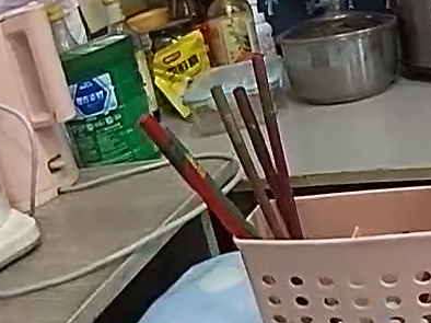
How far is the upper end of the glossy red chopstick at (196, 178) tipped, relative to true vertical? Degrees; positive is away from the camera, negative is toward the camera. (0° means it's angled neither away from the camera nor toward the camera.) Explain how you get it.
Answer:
Ends: upper (144, 114); lower (249, 242)
Axis, lower to upper (right, down, forward): x=-0.57, y=-0.71, z=-0.41
Up: x=-0.27, y=-0.92, z=-0.30
Result: -8
